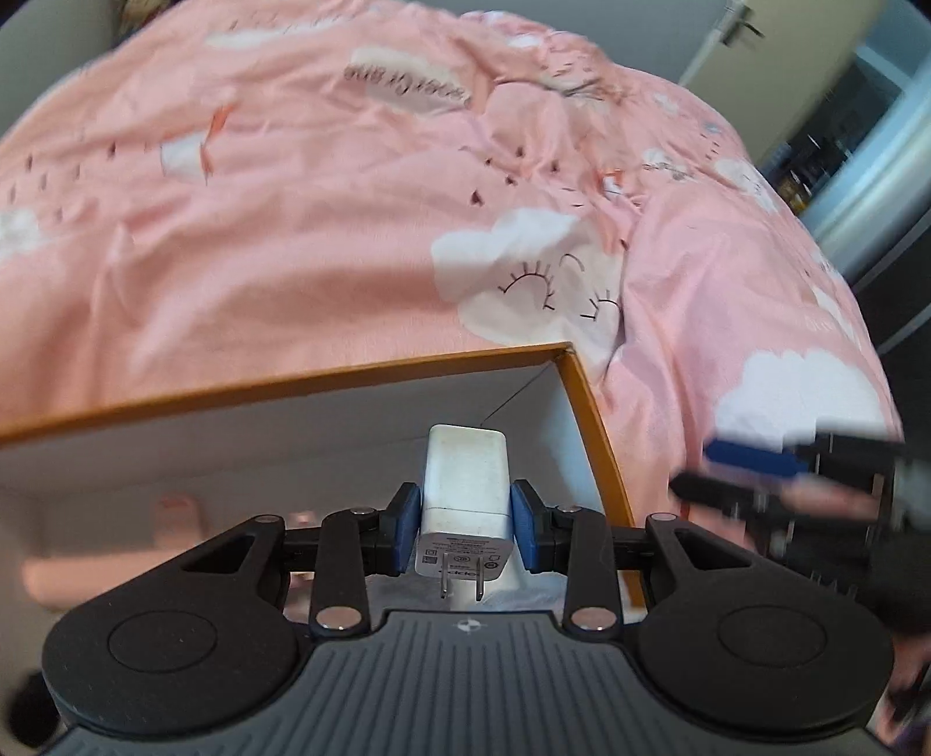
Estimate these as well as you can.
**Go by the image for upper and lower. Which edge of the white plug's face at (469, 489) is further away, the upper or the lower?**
upper

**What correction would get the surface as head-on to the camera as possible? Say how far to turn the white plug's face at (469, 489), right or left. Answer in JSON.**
{"turn": "left", "degrees": 7}

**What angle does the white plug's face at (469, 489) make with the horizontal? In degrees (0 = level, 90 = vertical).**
25°

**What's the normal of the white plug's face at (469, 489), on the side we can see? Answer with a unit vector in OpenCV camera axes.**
x=0.10, y=-0.75, z=-0.65

